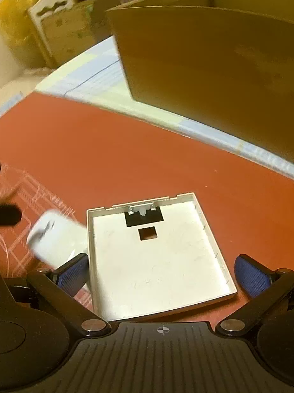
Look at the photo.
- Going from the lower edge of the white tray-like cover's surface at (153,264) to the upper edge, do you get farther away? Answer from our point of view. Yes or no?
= Yes.
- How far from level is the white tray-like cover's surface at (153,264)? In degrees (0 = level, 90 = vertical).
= 9 degrees.
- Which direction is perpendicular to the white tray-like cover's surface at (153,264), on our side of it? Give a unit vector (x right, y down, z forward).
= [-0.06, -0.64, -0.77]
